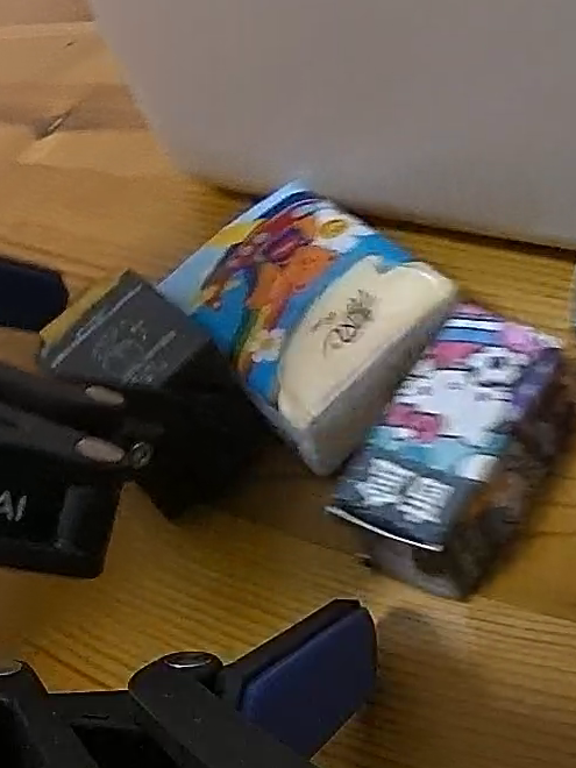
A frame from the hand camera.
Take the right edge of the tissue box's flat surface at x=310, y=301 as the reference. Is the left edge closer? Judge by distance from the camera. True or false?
False.
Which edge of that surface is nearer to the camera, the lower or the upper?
The lower edge.
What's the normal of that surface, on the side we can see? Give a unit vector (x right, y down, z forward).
x=-0.36, y=-0.56, z=-0.75
